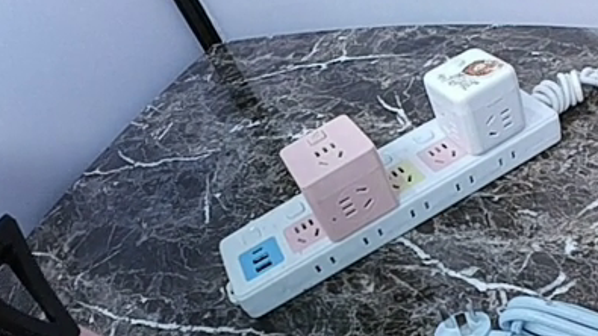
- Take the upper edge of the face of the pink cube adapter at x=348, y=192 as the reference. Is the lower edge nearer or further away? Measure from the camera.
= further away
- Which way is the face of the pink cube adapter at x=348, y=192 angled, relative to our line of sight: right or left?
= right
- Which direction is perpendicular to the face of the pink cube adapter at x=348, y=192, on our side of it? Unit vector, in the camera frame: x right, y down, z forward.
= x=0.30, y=0.46, z=-0.84
